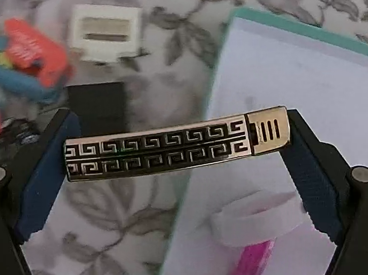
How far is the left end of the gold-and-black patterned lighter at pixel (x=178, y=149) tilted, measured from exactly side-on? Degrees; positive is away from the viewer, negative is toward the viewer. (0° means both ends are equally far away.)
-4
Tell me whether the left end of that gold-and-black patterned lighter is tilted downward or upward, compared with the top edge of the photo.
down
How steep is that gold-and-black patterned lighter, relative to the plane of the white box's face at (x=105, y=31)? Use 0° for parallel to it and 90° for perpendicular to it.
2°
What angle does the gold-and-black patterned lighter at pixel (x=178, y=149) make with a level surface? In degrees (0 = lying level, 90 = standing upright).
1°
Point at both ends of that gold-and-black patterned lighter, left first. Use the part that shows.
(x=63, y=160) and (x=291, y=126)
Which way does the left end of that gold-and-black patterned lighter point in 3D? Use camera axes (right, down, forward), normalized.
x=-0.98, y=0.15, z=-0.09
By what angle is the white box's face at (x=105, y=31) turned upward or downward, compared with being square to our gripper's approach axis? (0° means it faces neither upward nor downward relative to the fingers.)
up by 27°
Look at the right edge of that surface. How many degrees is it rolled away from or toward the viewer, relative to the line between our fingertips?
away by 2°
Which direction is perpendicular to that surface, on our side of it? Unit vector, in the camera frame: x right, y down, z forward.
x=0.07, y=0.14, z=-0.99
